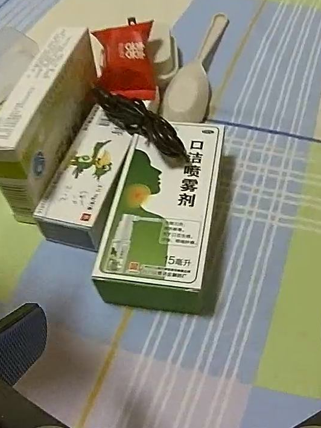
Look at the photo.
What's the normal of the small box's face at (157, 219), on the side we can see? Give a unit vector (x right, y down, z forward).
[-0.11, -0.57, -0.81]
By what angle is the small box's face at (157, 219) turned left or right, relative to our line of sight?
left by 8°
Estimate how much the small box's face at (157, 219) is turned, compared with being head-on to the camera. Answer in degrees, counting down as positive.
-34
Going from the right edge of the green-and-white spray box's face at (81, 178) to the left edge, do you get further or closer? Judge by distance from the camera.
further
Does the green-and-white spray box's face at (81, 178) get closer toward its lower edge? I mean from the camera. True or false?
true
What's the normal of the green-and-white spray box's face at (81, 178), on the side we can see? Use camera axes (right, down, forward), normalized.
[-0.11, -0.57, -0.81]
